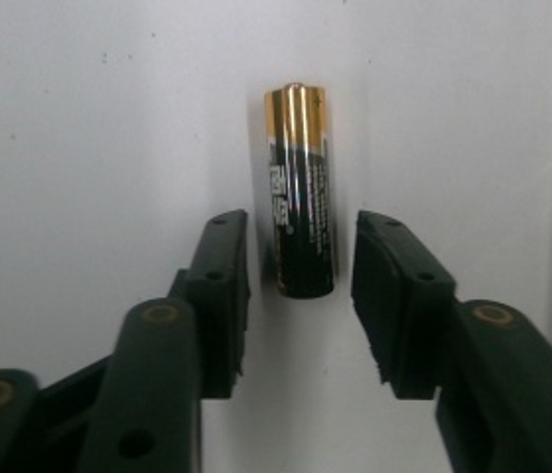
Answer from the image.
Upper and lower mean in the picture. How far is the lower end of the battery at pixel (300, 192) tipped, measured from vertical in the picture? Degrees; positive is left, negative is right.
-4
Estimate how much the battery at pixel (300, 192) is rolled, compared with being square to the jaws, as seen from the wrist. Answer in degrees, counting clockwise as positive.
-5
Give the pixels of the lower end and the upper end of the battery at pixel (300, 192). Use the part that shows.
(307, 297) and (291, 83)
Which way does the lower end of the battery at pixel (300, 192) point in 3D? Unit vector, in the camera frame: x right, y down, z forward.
[0.08, 0.99, 0.14]
